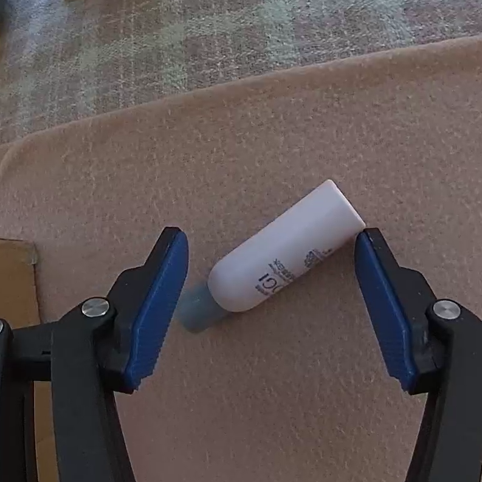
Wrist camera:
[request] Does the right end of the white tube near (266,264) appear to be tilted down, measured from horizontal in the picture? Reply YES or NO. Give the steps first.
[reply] Ends: right (350,204); left (180,320)
Result: NO
